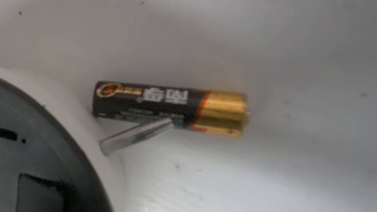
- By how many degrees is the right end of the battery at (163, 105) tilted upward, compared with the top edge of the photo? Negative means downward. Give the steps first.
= Ends: right (248, 117); left (92, 96)
Result: -8
